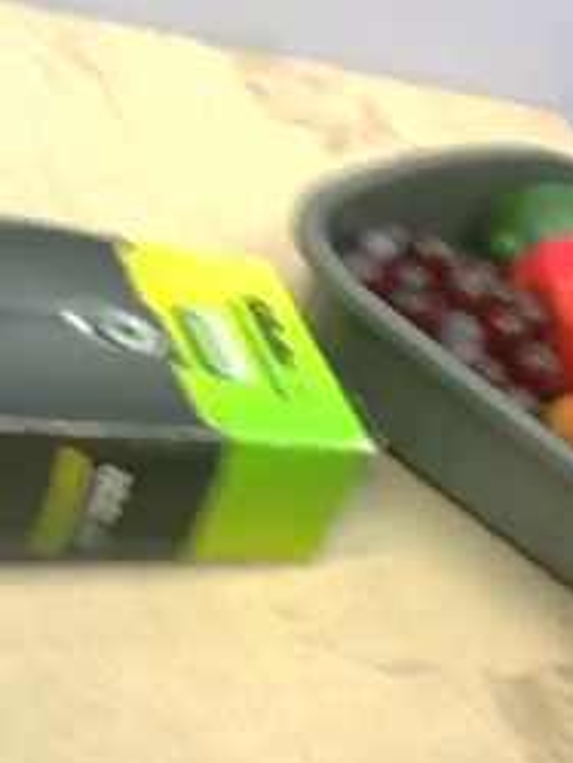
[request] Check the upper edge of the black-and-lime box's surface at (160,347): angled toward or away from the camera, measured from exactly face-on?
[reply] Away
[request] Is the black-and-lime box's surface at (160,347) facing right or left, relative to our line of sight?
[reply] Right
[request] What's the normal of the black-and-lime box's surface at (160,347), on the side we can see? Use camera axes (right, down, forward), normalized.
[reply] (0.34, -0.76, -0.55)
